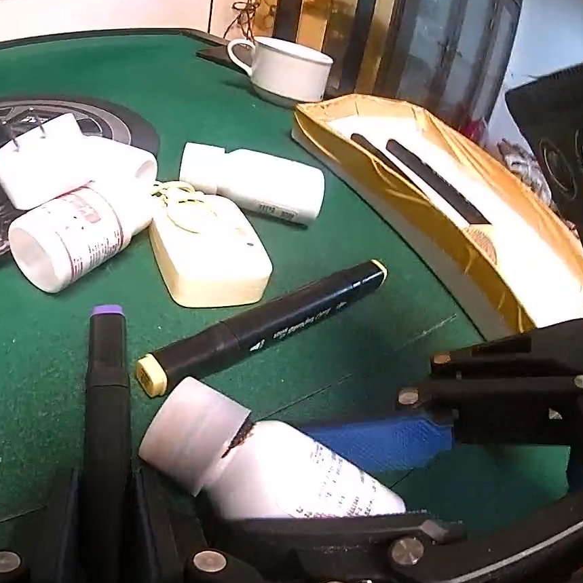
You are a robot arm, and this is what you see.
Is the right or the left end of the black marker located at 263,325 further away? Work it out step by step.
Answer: Ends: left 139,383; right 385,267
Axis, right to left (right, down, forward): (-0.68, 0.30, -0.67)
Result: Right
